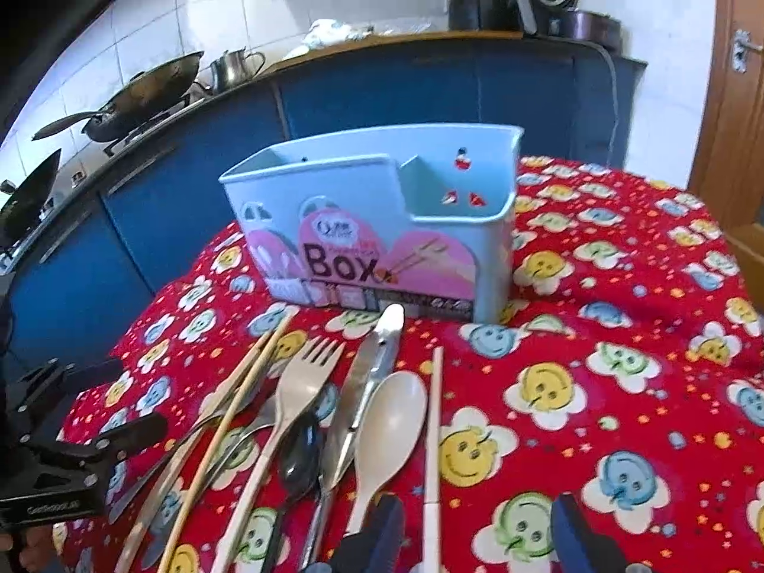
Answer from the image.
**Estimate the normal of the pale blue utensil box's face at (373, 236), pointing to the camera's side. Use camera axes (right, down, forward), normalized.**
x=-0.39, y=0.62, z=-0.68

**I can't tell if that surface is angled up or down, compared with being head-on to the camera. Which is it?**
Down

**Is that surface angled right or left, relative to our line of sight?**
Left

